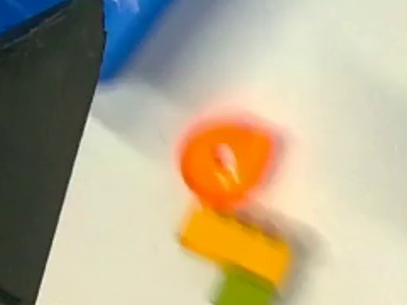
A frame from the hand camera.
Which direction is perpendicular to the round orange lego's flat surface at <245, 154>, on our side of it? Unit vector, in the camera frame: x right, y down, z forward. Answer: (-0.34, 0.13, -0.93)
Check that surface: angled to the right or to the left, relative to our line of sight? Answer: left
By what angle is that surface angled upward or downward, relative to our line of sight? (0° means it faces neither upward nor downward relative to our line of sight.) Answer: down by 8°
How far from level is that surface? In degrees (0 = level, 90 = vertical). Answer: 13°
